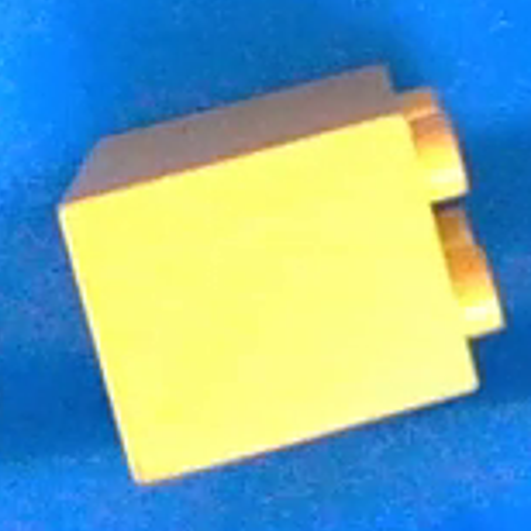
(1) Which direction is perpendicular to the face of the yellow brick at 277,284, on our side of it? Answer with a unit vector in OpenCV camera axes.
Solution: x=-0.03, y=0.25, z=-0.97
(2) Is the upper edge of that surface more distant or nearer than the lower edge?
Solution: nearer
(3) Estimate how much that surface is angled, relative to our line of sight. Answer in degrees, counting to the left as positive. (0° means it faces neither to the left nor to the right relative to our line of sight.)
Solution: 1
